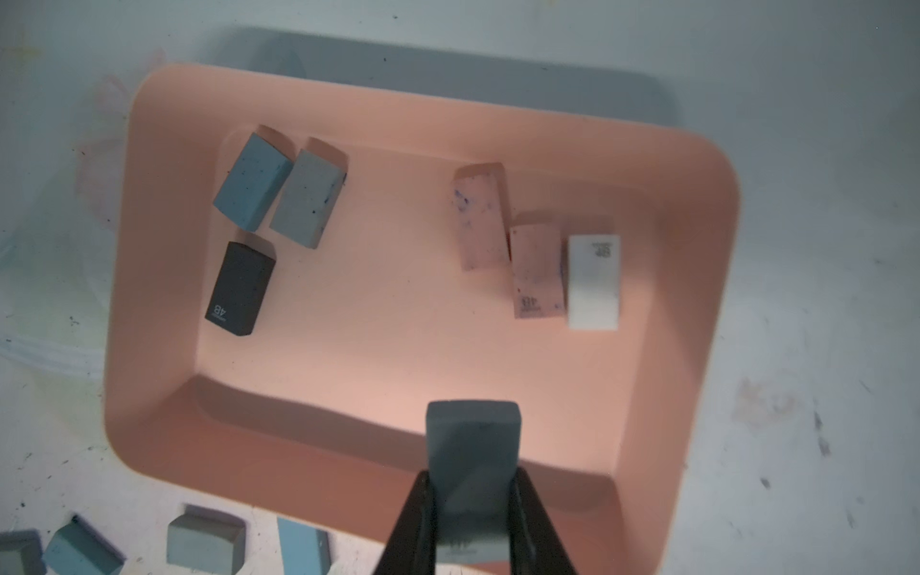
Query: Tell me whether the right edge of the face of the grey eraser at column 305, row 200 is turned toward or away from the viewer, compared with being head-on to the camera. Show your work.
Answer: Normal (right, down, forward): x=-0.08, y=0.00, z=-1.00
Result: toward
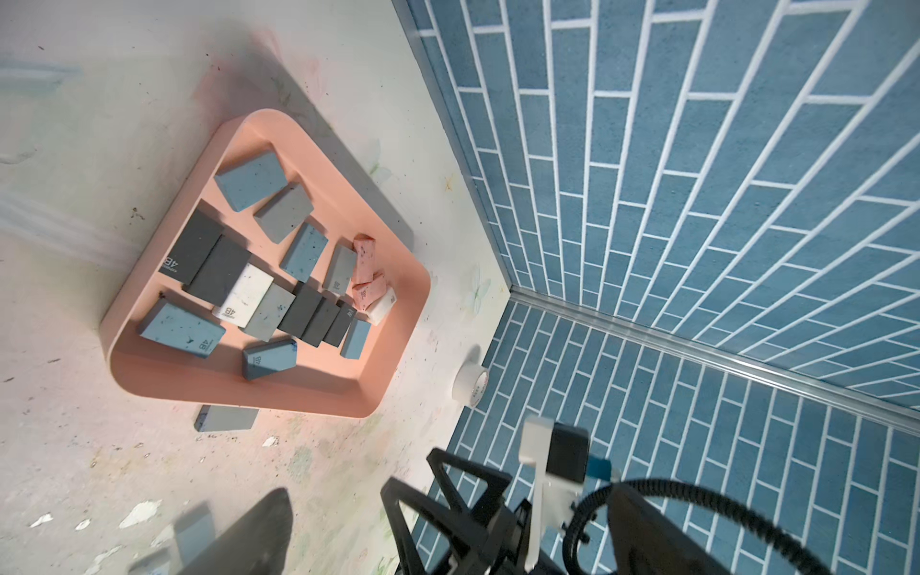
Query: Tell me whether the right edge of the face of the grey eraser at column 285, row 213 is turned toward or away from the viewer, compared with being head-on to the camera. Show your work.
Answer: Normal (right, down, forward): x=0.86, y=0.27, z=-0.44
Result: away
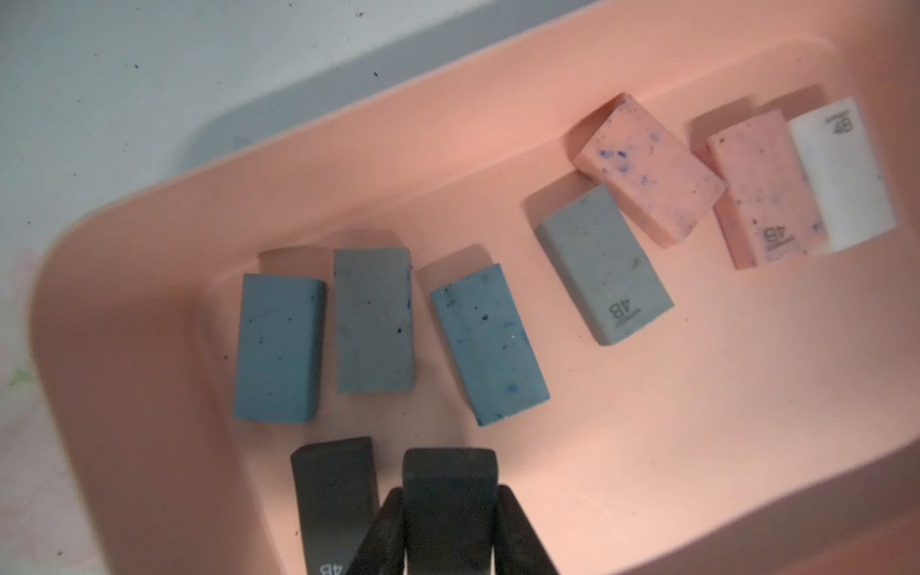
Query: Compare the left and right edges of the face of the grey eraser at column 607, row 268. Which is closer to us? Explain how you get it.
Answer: Normal (right, down, forward): x=0.09, y=-0.12, z=-0.99
Result: left
